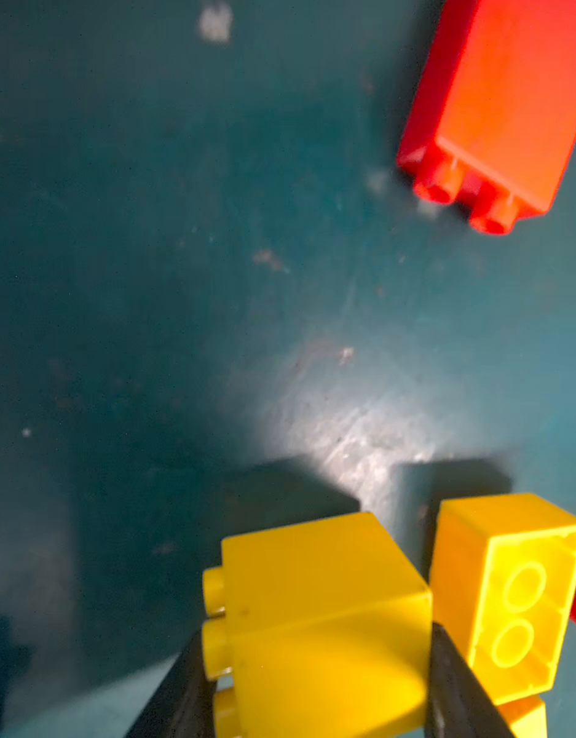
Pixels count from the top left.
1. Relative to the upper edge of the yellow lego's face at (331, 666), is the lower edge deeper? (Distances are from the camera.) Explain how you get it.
Normal (right, down, forward): [0.14, 0.10, -0.98]
Result: yes
